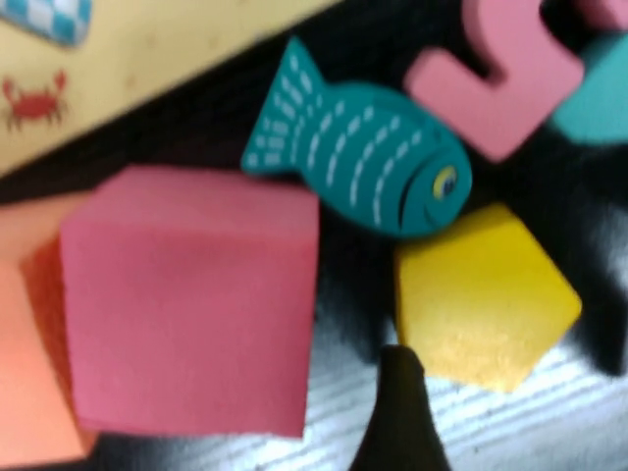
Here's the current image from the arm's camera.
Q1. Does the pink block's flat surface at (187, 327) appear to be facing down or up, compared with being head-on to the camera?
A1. down

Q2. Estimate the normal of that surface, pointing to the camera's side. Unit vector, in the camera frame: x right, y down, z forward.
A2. (-0.02, 0.30, -0.95)

